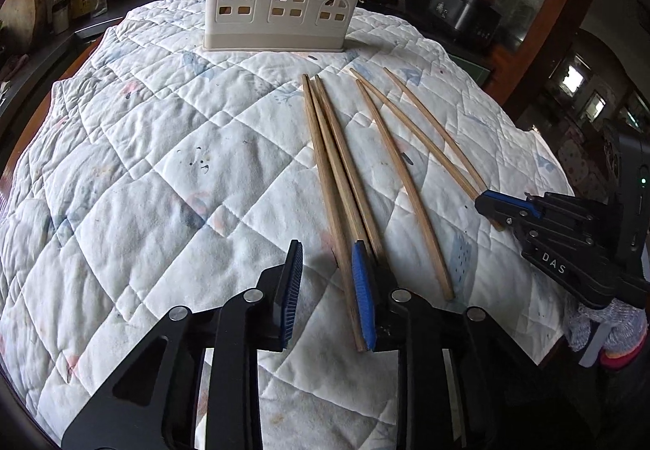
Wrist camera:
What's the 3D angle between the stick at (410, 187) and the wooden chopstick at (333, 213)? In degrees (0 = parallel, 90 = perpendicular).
2 deg.
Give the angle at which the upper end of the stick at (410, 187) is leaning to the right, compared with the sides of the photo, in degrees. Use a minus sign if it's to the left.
-23
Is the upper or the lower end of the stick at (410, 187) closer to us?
Lower.
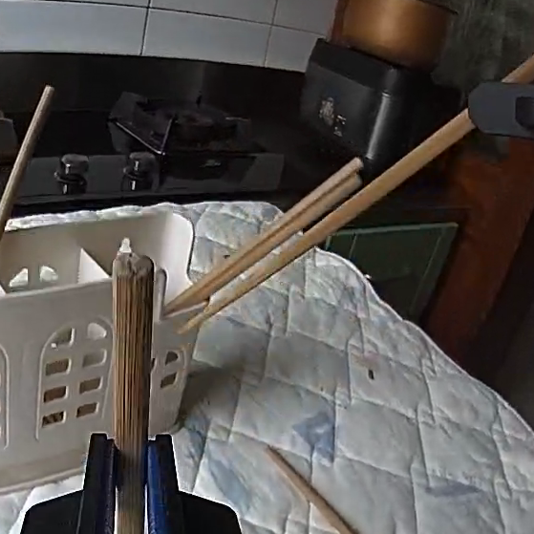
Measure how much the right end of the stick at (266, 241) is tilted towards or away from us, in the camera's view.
Towards by 8 deg.
